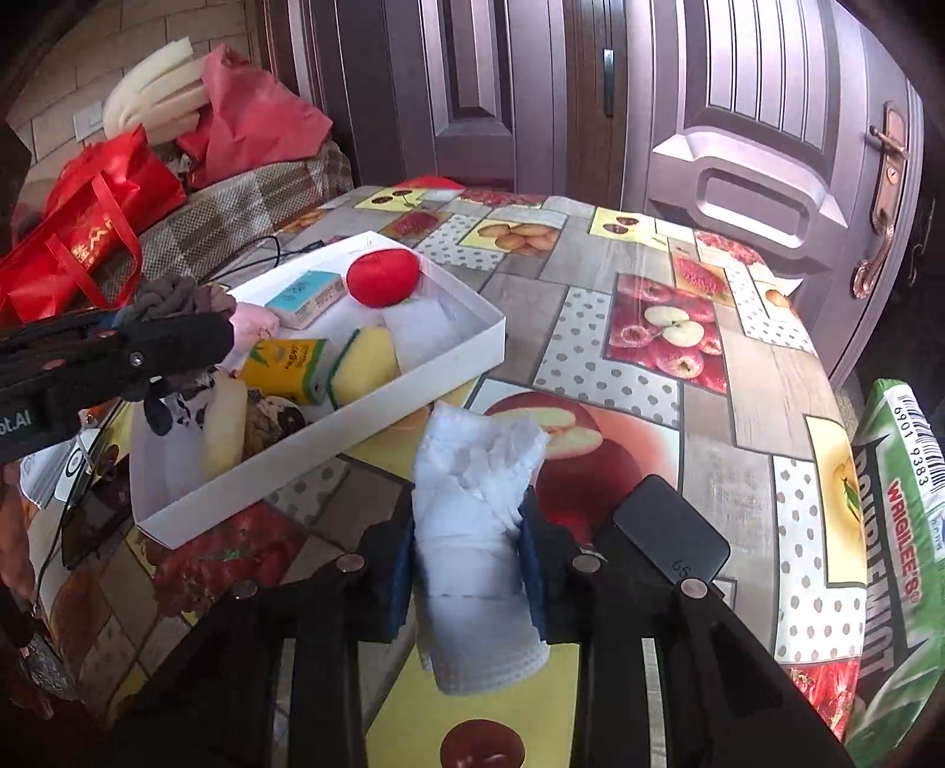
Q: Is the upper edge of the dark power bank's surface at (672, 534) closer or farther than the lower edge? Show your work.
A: Normal (right, down, forward): [-0.06, -0.67, -0.74]
Result: farther
